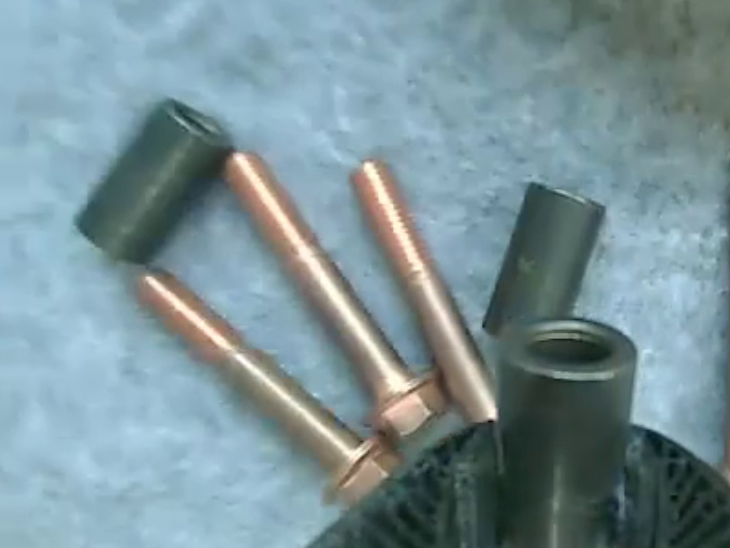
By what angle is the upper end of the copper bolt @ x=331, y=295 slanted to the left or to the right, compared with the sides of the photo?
to the left by 35°
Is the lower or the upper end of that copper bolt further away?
the upper end
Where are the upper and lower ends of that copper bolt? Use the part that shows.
x=231, y=154 and x=422, y=427
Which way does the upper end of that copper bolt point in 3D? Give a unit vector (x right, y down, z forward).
x=-0.55, y=-0.82, z=0.19
